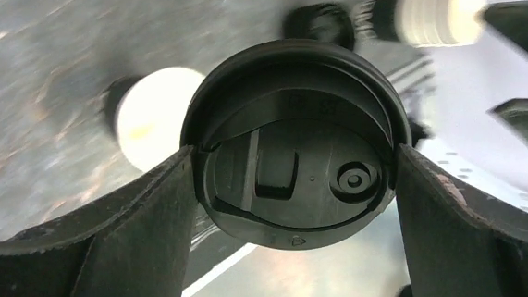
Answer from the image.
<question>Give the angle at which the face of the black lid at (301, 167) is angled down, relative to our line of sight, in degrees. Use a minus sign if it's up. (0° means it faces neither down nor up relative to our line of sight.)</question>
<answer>30</answer>
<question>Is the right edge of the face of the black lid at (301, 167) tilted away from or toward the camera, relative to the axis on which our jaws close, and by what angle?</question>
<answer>2 degrees away.</answer>
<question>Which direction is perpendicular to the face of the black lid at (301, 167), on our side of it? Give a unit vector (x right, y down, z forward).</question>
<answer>[-0.05, 0.45, -0.89]</answer>
